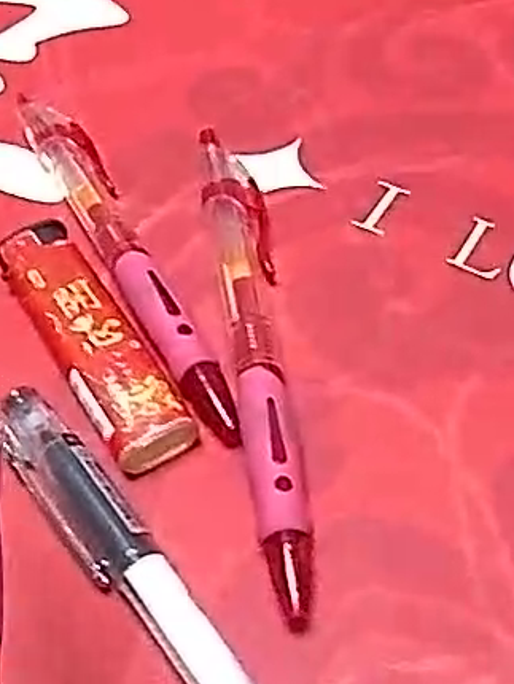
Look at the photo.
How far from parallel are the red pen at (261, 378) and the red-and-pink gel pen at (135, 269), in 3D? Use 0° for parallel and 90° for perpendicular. 18°
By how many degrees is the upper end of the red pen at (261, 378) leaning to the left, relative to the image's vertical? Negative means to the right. 9
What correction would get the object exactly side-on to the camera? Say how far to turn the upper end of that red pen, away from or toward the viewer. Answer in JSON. {"turn": "toward", "degrees": 43}
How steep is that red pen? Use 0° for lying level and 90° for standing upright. 2°
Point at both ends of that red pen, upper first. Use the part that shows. (215, 127) and (293, 631)
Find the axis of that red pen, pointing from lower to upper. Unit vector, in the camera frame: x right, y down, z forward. (-0.11, -0.73, 0.67)
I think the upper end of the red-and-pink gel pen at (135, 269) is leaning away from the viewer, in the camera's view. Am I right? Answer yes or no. Yes
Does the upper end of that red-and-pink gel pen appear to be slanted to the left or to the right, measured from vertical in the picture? Left
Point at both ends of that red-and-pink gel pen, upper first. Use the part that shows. (30, 97) and (233, 446)
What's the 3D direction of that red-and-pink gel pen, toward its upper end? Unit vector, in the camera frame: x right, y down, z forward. (-0.41, -0.66, 0.63)
